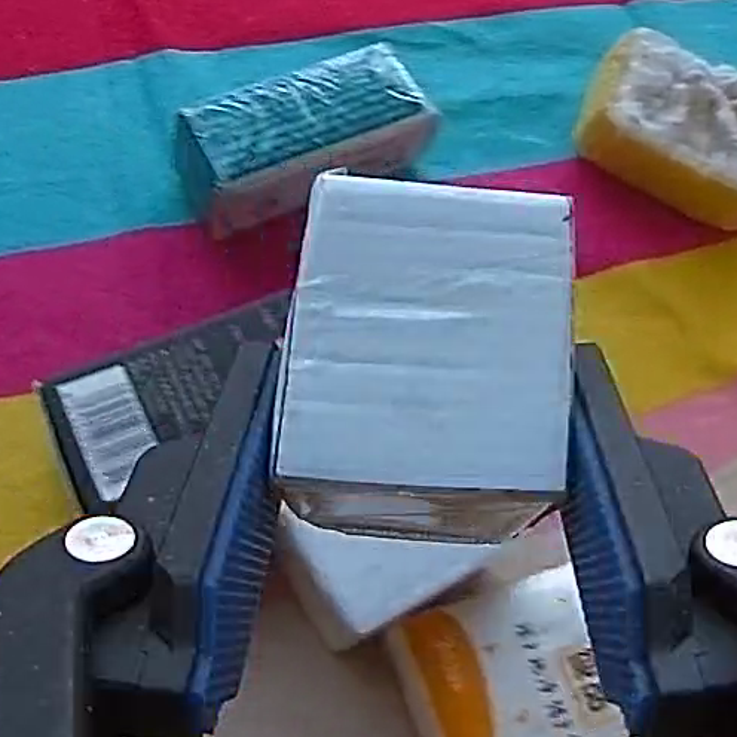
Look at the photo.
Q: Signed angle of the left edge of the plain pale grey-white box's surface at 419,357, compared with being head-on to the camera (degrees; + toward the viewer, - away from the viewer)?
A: 6
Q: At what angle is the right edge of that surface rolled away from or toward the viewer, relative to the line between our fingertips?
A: Away by 4°.
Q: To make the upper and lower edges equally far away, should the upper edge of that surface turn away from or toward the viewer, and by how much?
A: Turn it toward the viewer by 12°.
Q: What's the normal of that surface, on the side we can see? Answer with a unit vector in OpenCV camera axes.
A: (0.04, -0.20, -0.98)
